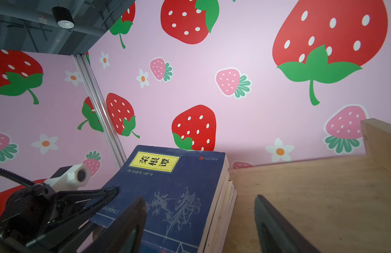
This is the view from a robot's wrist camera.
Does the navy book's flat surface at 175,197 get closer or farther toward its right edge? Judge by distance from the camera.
Closer
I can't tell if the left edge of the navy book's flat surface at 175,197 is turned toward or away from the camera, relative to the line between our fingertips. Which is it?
Away
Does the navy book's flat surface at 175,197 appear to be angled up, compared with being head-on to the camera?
Yes
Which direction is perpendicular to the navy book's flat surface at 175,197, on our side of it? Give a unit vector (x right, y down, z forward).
[-0.24, -0.83, -0.51]
